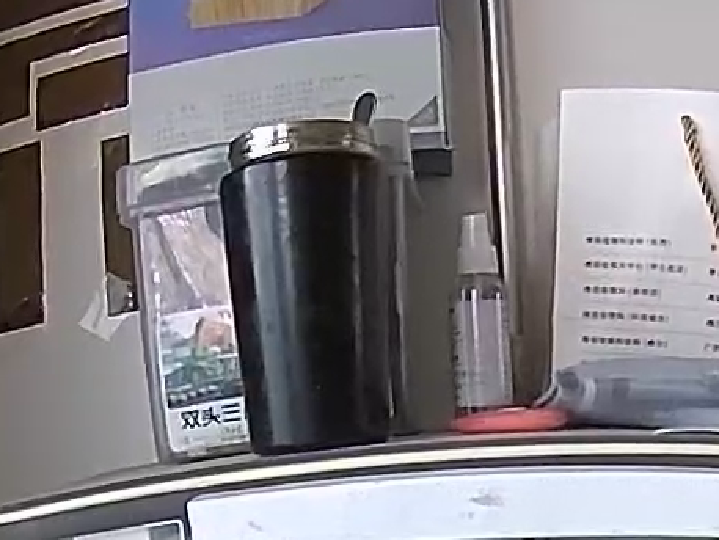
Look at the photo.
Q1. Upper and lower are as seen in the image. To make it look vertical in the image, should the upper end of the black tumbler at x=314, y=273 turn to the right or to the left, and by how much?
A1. Turn it to the right by 5 deg

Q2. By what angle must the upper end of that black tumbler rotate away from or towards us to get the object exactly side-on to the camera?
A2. Turn it towards us by 7 deg

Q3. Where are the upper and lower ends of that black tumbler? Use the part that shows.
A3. x=301, y=100 and x=330, y=450

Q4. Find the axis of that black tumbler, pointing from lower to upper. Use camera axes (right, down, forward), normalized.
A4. (-0.09, -0.99, 0.11)

